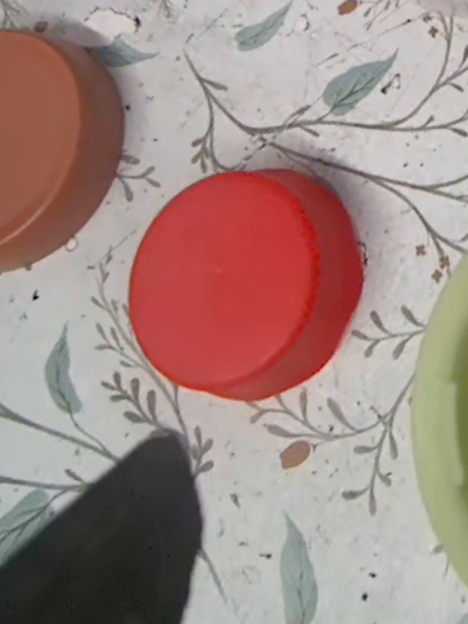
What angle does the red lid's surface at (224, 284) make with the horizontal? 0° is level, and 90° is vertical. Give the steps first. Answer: Normal (right, down, forward): [-0.44, -0.03, -0.90]
Up: [-0.46, -0.04, -0.89]
Result: 1°
